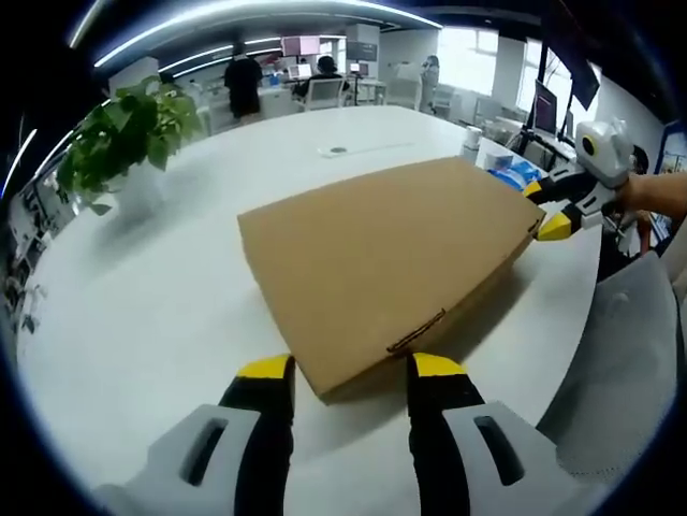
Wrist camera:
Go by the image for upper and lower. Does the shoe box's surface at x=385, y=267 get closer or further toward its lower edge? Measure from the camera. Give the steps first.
Normal (right, down, forward): x=-0.03, y=-0.68, z=-0.73
Result: Closer

